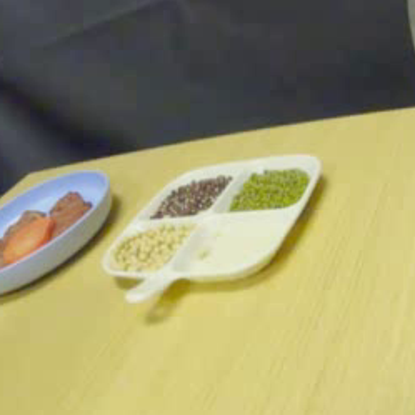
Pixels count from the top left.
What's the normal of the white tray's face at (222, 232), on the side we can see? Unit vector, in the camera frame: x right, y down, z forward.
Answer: x=-0.36, y=-0.81, z=-0.46
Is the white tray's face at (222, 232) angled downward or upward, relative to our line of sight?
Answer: up
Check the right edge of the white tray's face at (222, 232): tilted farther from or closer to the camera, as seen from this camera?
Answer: closer
